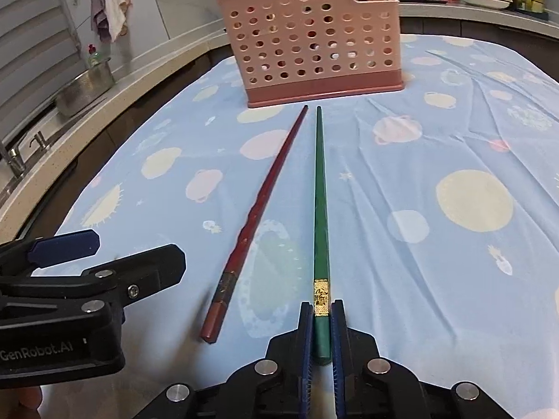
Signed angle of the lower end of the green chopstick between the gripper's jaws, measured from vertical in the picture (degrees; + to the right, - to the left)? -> 1
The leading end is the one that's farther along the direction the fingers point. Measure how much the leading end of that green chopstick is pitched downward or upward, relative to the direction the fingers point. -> 35 degrees up
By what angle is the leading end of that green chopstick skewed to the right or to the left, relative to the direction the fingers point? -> 1 degree left
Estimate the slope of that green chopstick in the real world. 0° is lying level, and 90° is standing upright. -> 1 degree
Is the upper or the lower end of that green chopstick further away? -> upper
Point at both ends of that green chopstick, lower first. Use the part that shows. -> <323, 364> and <319, 107>
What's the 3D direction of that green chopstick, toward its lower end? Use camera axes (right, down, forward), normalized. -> [-0.09, 0.69, -0.72]
